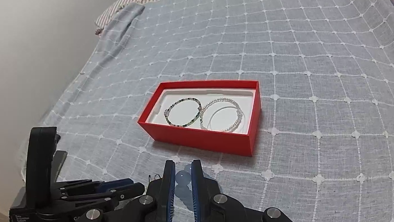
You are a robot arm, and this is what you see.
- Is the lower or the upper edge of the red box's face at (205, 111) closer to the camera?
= lower
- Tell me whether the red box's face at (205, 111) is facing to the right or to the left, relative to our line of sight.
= left
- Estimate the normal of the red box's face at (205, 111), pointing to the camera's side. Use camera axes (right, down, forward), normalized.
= (-0.35, -0.57, -0.74)
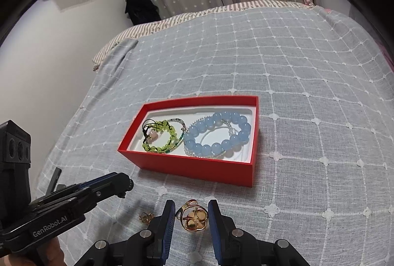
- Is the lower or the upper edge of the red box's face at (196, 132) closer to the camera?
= lower
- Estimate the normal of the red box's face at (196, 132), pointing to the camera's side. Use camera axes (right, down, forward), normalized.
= (-0.34, -0.58, -0.74)
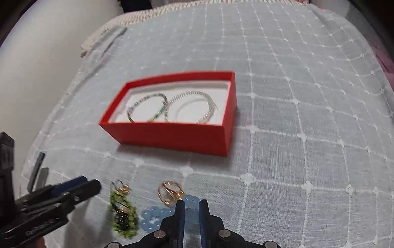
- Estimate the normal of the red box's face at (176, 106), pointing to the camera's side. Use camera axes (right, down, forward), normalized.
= (-0.23, -0.56, -0.80)
